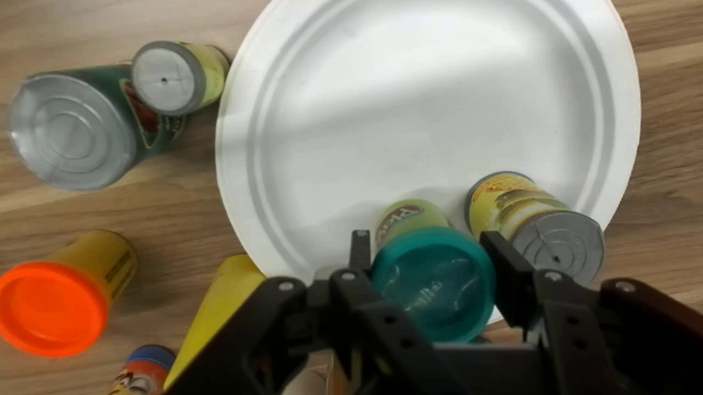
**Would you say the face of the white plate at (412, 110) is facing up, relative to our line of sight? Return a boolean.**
false

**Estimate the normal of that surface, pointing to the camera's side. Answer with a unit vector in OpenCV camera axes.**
[0.04, 0.36, -0.93]

